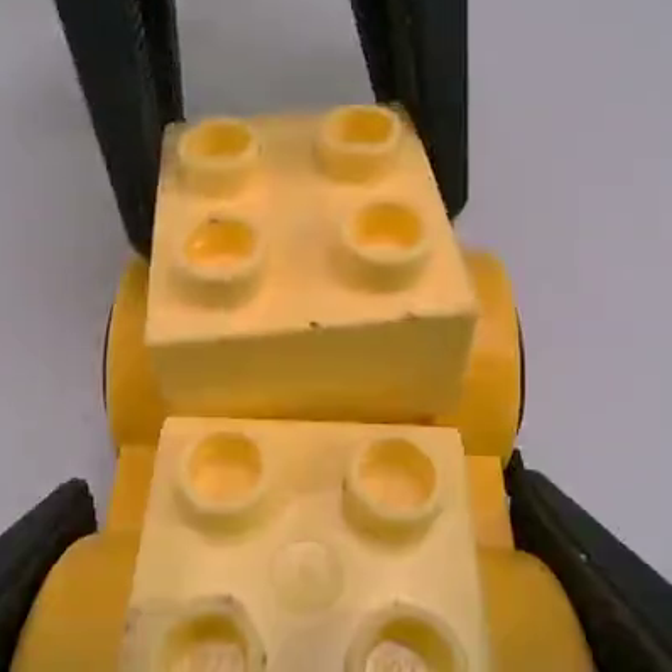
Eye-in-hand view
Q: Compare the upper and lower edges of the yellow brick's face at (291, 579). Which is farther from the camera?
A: the upper edge
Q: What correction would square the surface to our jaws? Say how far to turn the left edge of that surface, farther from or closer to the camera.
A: turn it 1 deg farther from the camera
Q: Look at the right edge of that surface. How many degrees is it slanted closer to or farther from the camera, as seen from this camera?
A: 0 deg
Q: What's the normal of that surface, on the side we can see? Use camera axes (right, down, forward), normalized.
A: (0.06, -0.57, -0.82)
